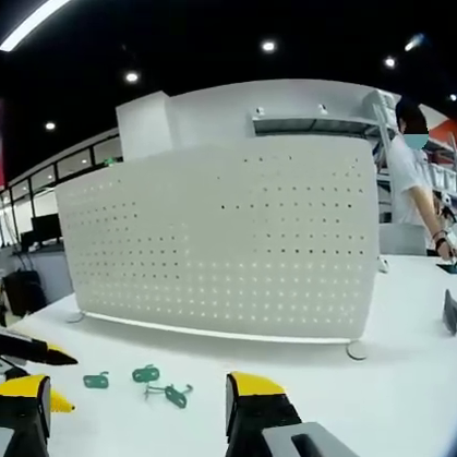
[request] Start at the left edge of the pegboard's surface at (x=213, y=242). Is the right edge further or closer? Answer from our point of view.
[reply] Closer.
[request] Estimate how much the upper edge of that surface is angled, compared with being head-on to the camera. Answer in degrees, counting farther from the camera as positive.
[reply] -11
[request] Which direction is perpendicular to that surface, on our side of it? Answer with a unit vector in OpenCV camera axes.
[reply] (-0.17, 0.13, -0.98)
